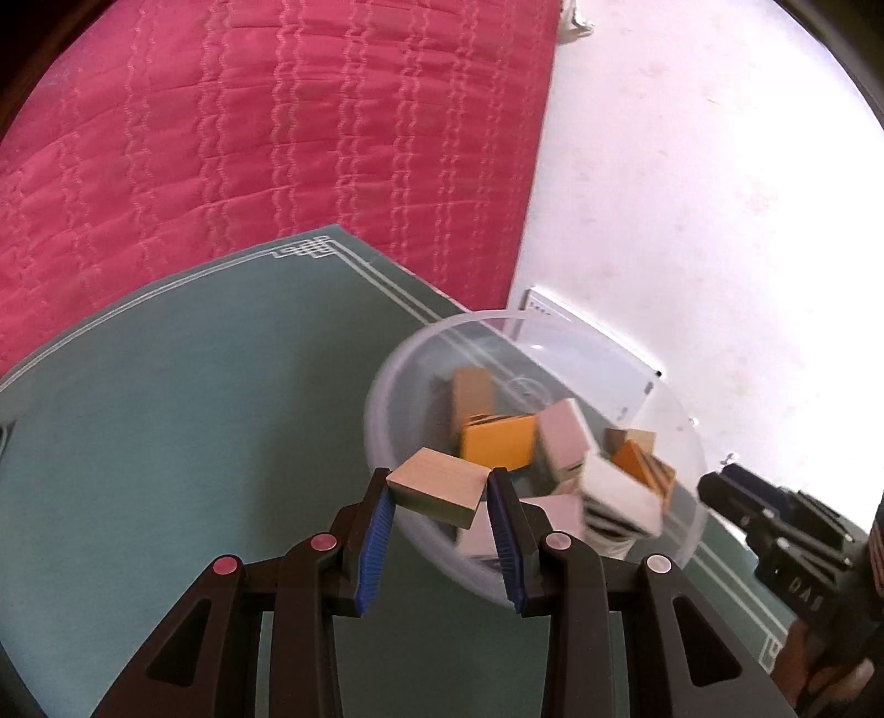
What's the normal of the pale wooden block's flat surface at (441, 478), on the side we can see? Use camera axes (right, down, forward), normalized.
[0.11, -0.94, -0.33]
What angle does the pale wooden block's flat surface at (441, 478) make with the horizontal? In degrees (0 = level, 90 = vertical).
21°
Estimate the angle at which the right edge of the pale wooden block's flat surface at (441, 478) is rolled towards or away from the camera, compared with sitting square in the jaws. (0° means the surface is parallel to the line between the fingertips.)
away by 6°
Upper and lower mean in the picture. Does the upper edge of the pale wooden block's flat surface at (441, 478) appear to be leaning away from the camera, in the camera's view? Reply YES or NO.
YES
